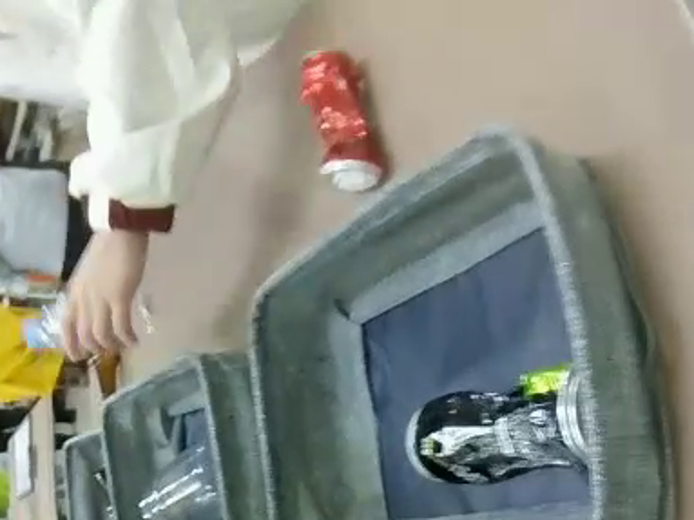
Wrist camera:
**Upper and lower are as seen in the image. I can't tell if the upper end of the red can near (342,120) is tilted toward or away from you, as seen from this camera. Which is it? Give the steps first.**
Ends: upper (321,50); lower (362,190)
Axis, lower to upper (right, down, forward): [-0.20, -0.90, 0.38]
Result: away from me

